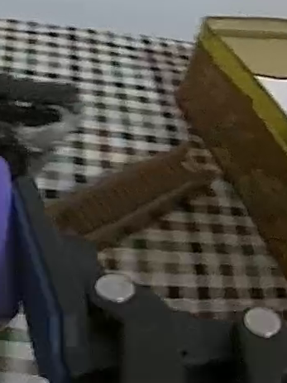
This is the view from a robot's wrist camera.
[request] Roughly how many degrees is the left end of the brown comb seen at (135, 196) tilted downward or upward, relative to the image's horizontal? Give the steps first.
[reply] Ends: left (56, 234); right (212, 155)
Result: 27 degrees downward
